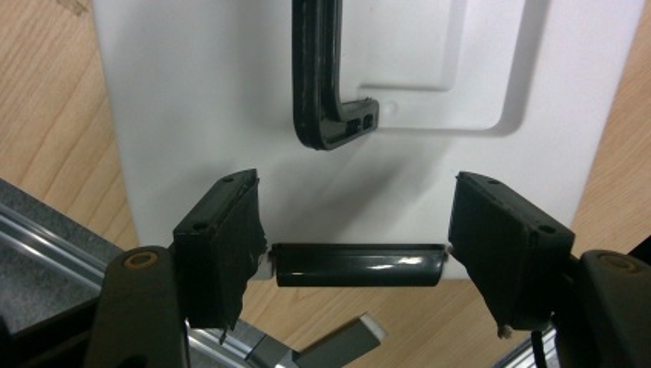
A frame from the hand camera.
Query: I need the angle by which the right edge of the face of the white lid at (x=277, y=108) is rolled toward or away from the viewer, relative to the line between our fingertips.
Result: 4 degrees away from the viewer
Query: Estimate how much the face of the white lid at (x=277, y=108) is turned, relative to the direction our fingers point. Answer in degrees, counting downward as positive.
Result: 1
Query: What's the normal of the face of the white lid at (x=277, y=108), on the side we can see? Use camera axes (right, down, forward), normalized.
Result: x=0.07, y=0.32, z=-0.94
